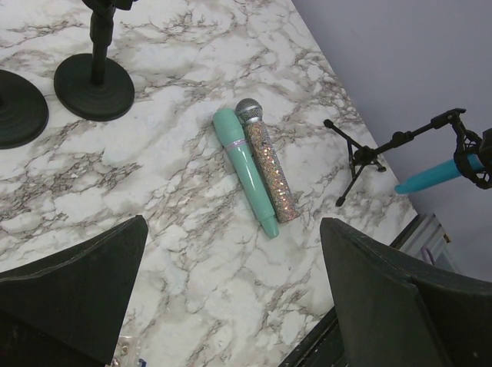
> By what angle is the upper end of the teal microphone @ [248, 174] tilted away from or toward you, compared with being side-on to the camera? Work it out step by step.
Ends: upper [219, 110]; lower [275, 236]
Axis, lower to upper (right, down, forward): (-0.40, -0.91, 0.03)
Result: 3 degrees away
